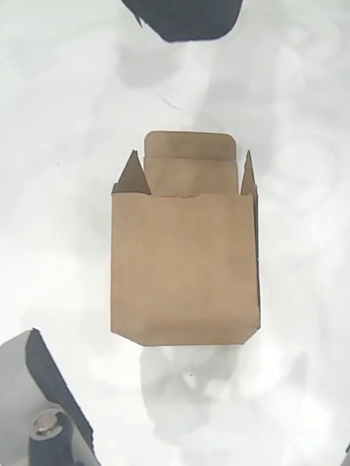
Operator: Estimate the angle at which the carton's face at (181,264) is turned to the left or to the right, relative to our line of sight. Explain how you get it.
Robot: Normal (right, down, forward): x=-0.07, y=-0.43, z=-0.90
Result: Left by 4 degrees.
